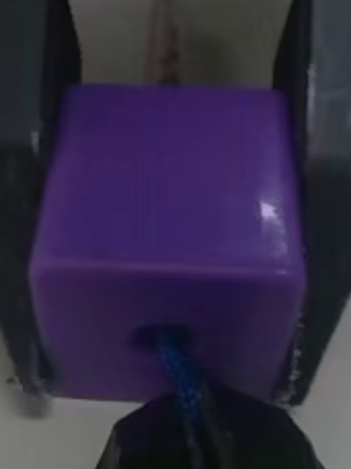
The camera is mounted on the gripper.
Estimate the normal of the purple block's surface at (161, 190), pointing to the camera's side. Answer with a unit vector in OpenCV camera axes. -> [0.00, -0.59, -0.81]
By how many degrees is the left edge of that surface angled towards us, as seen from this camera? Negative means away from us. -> -1
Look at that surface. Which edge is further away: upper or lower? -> upper
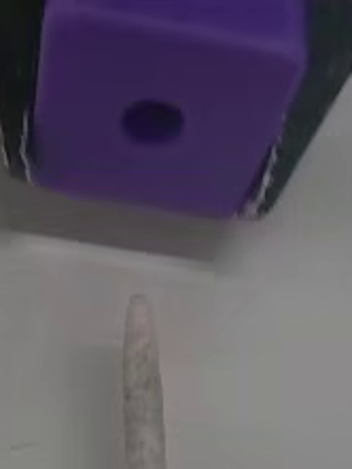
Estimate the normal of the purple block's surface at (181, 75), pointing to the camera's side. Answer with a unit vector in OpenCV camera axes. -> [-0.02, 0.68, -0.74]
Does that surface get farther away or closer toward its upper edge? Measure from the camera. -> closer
